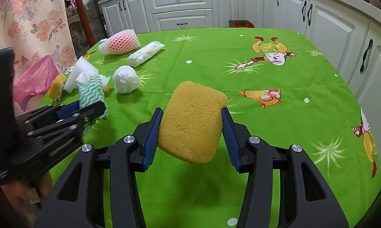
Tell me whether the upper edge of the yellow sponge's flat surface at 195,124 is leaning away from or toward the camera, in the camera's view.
Away

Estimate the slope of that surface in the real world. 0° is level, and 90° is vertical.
16 degrees

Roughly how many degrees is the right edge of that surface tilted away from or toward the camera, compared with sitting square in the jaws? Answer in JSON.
{"direction": "away", "degrees": 4}

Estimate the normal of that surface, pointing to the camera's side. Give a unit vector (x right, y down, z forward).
(0.07, -0.42, -0.91)

